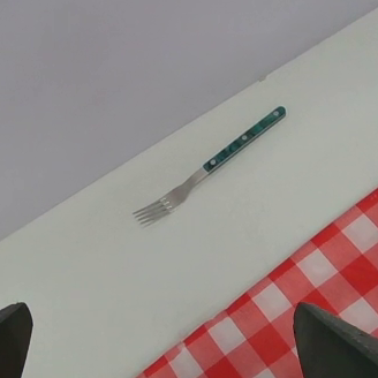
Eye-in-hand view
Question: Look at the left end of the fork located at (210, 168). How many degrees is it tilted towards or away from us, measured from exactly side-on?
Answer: 3° towards us

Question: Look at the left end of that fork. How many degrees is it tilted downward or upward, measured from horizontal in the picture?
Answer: 39° downward

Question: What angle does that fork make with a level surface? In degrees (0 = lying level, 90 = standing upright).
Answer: 2°

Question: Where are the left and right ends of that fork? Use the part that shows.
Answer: (141, 224) and (284, 107)

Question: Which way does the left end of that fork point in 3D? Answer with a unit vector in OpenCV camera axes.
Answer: x=-0.78, y=0.63, z=0.01

